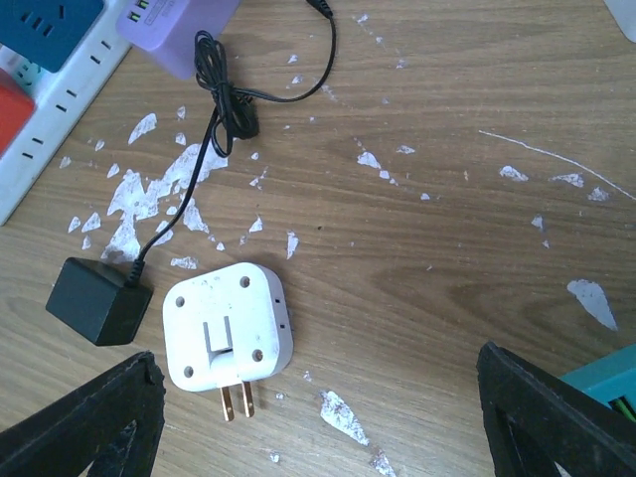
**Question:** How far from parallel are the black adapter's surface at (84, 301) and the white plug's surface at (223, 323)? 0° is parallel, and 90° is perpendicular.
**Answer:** 1 degree

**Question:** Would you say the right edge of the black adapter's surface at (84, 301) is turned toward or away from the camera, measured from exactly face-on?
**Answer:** Toward the camera

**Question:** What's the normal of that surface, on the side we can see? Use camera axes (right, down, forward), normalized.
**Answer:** [-0.33, -0.20, -0.92]

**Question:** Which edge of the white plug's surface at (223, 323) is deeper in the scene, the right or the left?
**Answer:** The left edge

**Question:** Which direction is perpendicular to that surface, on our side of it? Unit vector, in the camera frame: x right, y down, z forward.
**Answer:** [-0.34, -0.20, -0.92]

